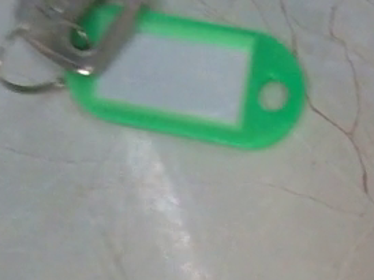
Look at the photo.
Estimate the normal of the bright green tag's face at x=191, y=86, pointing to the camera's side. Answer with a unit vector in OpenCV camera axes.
x=-0.41, y=-0.19, z=-0.89
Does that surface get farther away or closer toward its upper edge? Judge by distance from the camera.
farther away
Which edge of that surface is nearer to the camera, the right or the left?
right
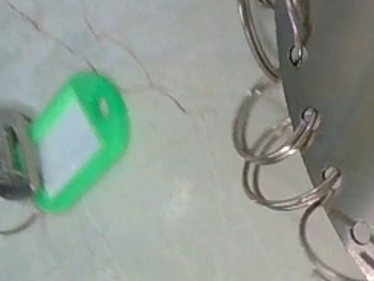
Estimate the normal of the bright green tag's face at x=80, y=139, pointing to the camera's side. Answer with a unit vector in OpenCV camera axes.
x=-0.75, y=0.11, z=-0.65
